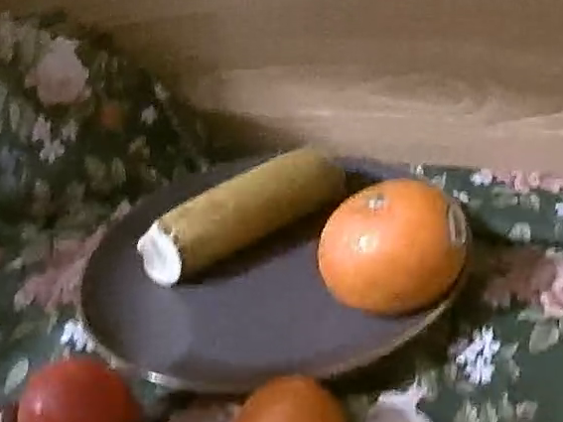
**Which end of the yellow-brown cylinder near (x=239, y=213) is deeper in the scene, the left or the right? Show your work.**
Ends: right (x=340, y=162); left (x=142, y=267)
Axis, left to right (right, down, forward): x=0.82, y=-0.43, z=0.38
Result: Right.

